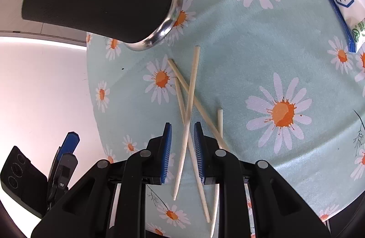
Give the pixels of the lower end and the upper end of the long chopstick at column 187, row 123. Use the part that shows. column 174, row 200 and column 197, row 45
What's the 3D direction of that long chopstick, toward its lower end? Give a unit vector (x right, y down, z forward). x=-0.13, y=0.95, z=0.29
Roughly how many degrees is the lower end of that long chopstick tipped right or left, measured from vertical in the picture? 8 deg left.
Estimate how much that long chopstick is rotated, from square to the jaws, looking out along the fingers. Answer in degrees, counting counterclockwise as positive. -7
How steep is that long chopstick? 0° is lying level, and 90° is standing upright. 1 deg.
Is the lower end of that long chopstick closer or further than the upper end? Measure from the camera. Further.
